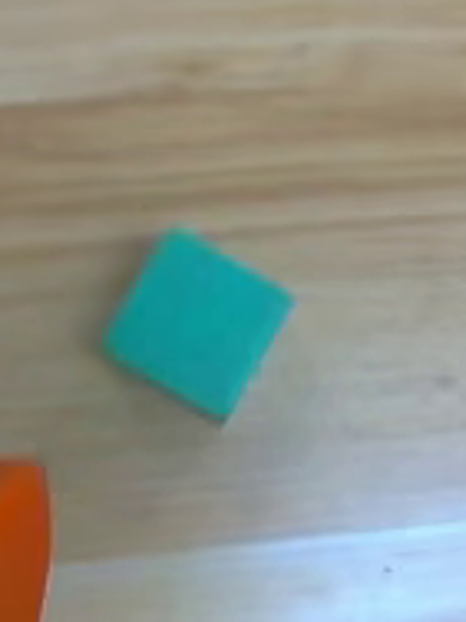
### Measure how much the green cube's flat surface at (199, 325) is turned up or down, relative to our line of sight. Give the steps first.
Normal (right, down, forward): (0.05, -0.13, -0.99)
Result: 7 degrees up

